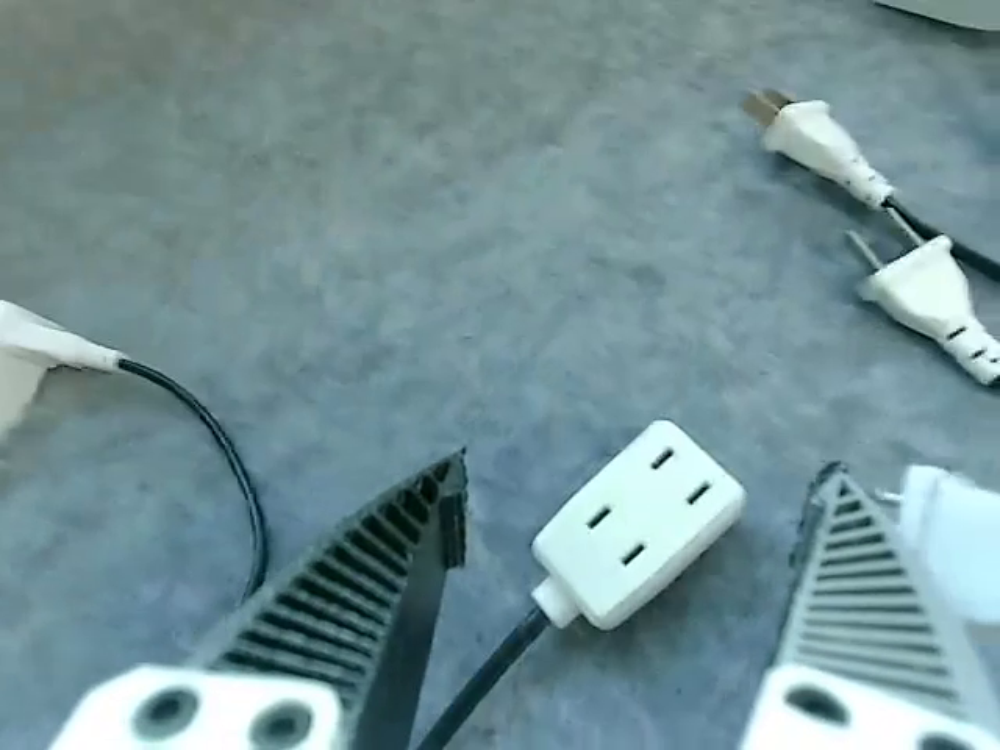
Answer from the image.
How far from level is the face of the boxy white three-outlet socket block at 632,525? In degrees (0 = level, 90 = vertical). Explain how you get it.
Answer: Normal (right, down, forward): x=-0.27, y=-0.32, z=-0.91
Up: x=-0.26, y=-0.34, z=-0.90
Result: 1°
